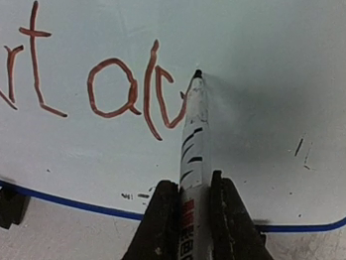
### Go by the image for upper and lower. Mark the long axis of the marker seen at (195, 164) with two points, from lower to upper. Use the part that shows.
(193, 259) and (196, 69)

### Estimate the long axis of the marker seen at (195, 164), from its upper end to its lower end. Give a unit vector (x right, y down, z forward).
x=-0.07, y=0.63, z=-0.77

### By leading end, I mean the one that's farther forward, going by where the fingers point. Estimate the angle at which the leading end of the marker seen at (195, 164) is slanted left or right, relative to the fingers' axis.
1 deg right

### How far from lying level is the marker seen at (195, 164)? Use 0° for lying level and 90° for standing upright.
27 deg

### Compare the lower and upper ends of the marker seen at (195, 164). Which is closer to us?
the lower end

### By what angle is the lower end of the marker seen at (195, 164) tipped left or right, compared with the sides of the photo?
1 deg left

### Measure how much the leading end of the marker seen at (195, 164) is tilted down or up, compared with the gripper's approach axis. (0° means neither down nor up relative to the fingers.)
5 deg down

